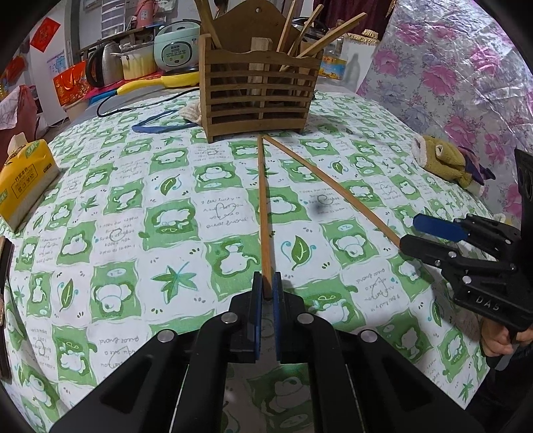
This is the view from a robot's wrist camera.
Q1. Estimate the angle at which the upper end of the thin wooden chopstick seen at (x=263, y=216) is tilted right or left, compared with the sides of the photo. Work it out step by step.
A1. Ends: upper (x=259, y=134); lower (x=268, y=298)
Result: 3 degrees left

